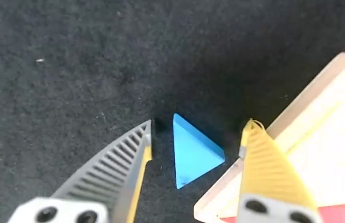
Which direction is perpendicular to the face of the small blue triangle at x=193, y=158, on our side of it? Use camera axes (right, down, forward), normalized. x=-0.15, y=0.59, z=-0.80
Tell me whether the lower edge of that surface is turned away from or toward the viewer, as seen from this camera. away
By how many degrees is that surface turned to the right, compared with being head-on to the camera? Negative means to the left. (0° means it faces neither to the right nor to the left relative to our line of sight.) -7
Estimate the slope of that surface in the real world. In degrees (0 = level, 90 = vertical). 5°
